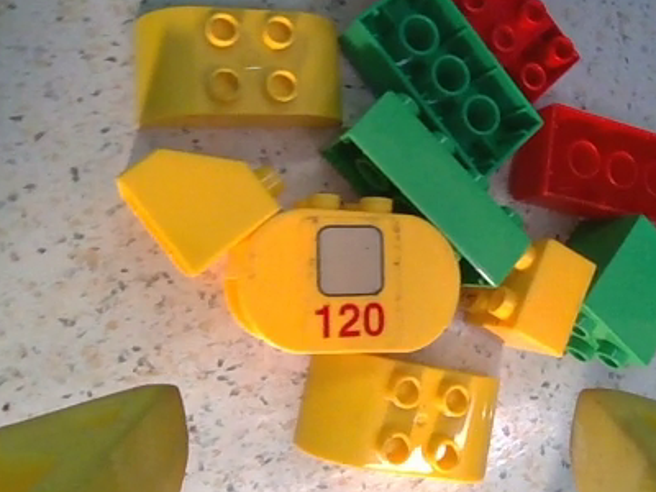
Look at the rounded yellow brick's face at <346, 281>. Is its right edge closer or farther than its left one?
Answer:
farther
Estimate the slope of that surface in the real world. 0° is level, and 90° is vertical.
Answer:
0°
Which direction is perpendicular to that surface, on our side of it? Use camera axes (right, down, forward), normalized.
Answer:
(0.28, -0.03, -0.96)
